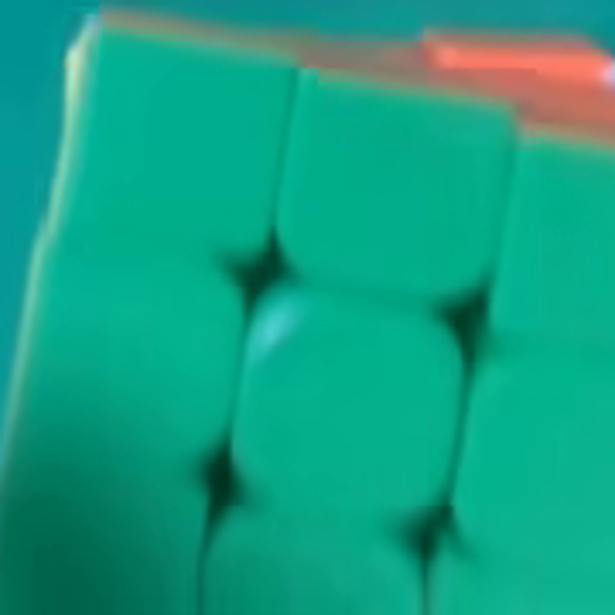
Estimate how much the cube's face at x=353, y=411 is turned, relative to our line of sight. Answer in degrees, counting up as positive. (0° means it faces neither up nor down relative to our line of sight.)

-15

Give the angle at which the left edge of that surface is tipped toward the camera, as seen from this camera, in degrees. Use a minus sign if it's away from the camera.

2

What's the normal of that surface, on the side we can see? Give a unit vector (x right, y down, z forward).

x=0.02, y=0.21, z=-0.98

